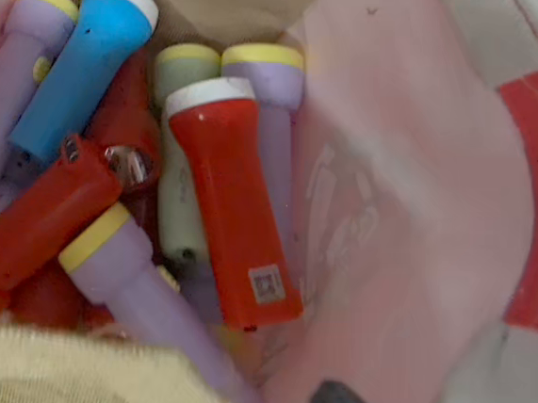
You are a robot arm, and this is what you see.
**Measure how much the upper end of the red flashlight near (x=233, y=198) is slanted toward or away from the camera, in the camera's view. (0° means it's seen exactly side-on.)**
3° away

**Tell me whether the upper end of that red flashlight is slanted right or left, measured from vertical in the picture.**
Left

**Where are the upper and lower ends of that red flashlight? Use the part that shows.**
(x=204, y=80) and (x=266, y=327)

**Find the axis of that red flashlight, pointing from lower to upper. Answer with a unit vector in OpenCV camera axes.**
[-0.24, -0.97, 0.04]

